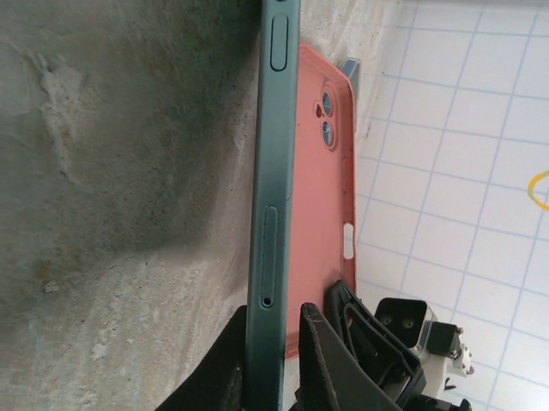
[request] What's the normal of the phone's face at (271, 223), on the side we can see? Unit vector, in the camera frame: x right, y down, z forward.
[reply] [0.02, -0.04, -1.00]
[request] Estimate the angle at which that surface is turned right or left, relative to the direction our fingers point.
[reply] 2 degrees right
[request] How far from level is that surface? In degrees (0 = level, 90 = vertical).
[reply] 70 degrees
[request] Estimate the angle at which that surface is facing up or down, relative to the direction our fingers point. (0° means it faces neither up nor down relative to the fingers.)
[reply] 29 degrees up
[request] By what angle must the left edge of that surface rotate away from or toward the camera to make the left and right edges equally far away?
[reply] Turn it 1 degree away from the camera
